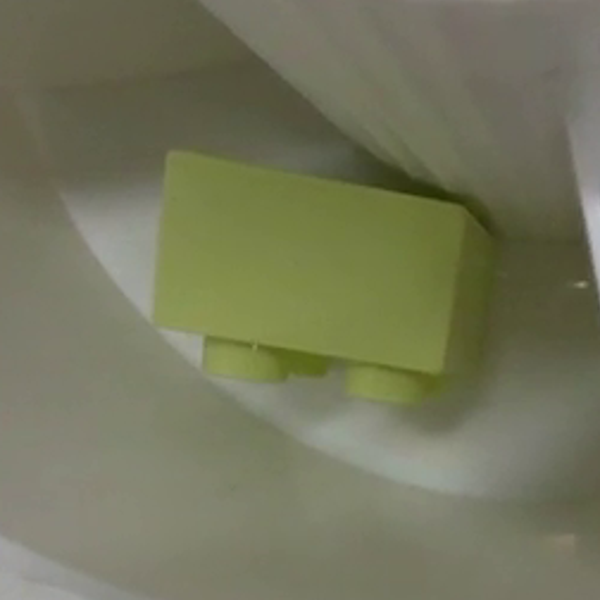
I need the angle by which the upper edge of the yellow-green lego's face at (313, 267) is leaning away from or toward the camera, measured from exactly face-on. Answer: Away from the camera by 5°
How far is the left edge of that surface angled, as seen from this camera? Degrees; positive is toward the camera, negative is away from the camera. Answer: -16
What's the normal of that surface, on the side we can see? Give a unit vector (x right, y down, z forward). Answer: [-0.28, -0.05, -0.96]
